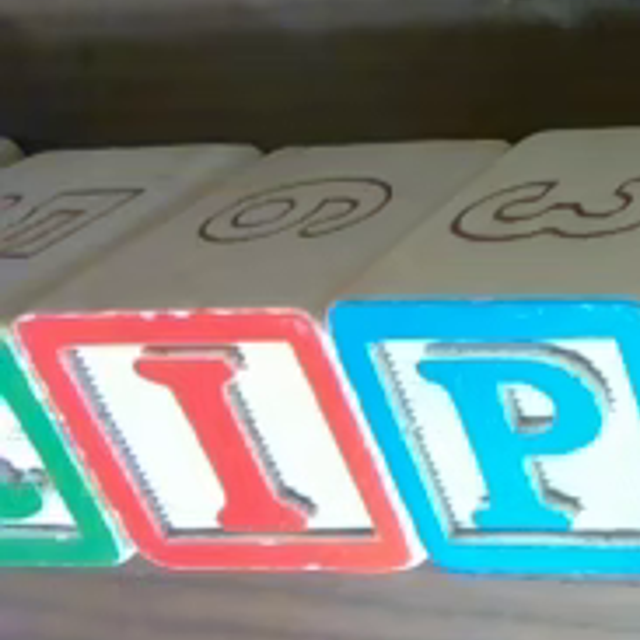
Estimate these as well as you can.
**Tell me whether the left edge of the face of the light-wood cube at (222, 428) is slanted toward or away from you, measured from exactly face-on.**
Away from me

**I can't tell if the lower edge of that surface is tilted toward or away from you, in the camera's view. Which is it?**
Away from me

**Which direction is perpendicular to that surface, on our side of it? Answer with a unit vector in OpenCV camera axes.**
(-0.57, 0.55, -0.60)

